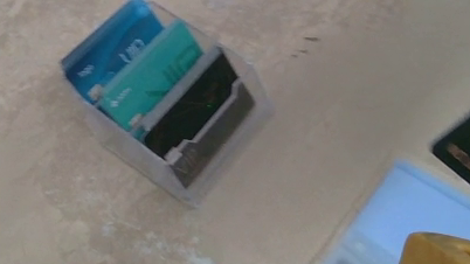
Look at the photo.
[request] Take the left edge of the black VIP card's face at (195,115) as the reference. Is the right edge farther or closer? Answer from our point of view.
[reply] Farther
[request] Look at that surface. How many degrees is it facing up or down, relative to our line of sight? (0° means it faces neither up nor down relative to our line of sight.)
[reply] 4 degrees up
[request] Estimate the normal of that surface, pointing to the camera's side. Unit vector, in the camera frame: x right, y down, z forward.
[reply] (0.58, -0.03, -0.81)
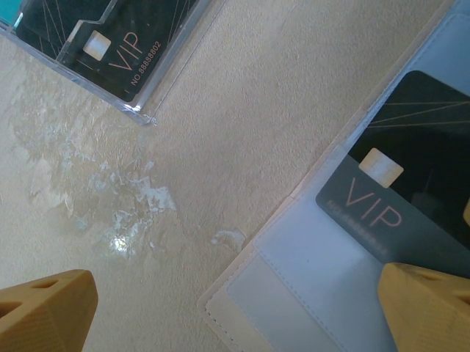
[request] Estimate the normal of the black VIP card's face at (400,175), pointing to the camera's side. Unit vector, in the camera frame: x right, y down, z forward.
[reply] (-0.46, -0.24, -0.85)
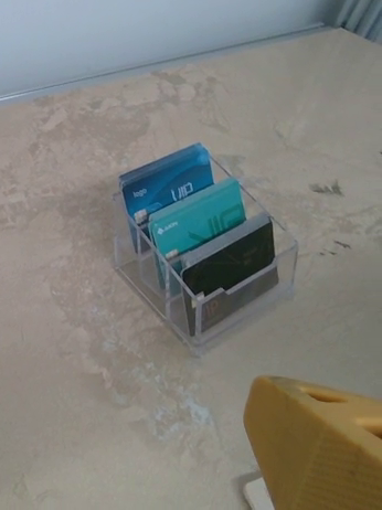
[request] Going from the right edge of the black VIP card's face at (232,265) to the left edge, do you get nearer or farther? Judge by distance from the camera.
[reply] Nearer
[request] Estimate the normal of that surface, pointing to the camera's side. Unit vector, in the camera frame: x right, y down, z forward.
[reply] (0.65, -0.01, -0.76)
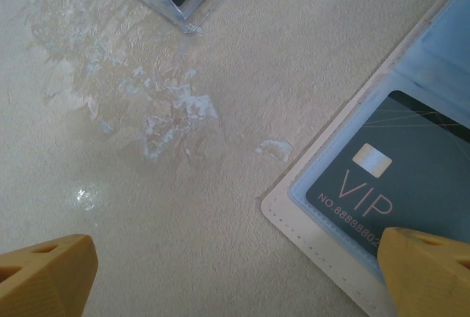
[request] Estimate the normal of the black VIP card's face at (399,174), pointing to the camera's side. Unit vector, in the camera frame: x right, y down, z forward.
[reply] (-0.31, -0.24, -0.92)
